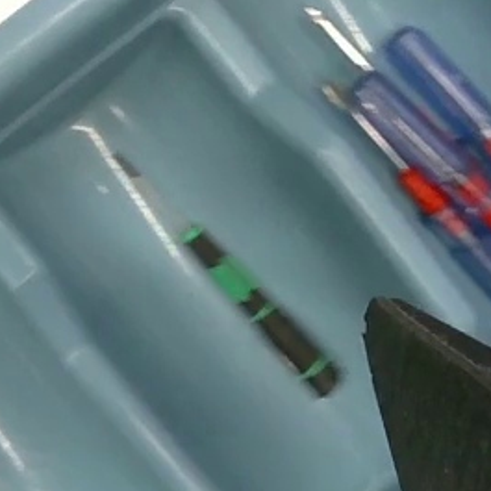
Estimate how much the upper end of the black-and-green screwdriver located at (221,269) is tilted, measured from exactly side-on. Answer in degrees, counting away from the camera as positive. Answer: -6
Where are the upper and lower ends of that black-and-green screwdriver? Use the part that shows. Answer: (111,158) and (336,386)
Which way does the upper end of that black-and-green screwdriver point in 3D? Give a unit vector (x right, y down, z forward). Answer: [-0.70, -0.71, -0.11]
